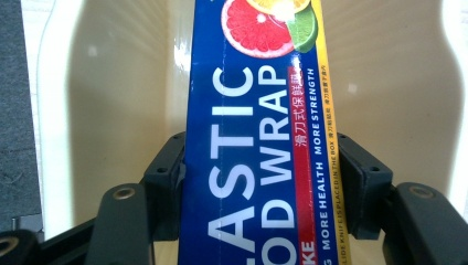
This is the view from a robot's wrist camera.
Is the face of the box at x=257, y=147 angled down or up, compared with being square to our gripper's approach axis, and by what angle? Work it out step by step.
Normal (right, down, forward): (0.00, -0.23, -0.97)
Fingers: (0.00, -0.32, 0.95)
Result: 32 deg up.
